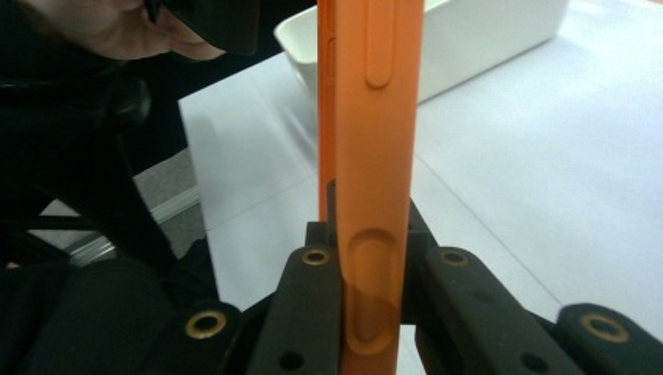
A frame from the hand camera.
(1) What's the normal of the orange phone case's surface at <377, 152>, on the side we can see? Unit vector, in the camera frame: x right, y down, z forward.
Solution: (-0.06, 0.31, -0.95)
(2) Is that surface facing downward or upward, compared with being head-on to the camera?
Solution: Down
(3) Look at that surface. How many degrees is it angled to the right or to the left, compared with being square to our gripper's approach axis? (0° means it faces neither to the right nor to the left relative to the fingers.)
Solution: 4 deg left
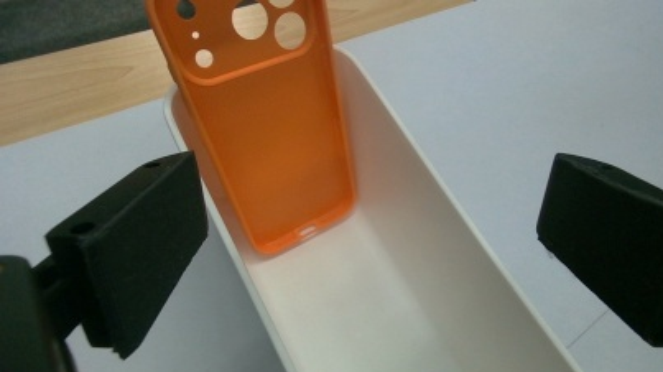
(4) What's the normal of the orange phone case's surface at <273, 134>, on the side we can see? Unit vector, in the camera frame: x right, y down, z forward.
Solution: (0.44, 0.48, -0.76)
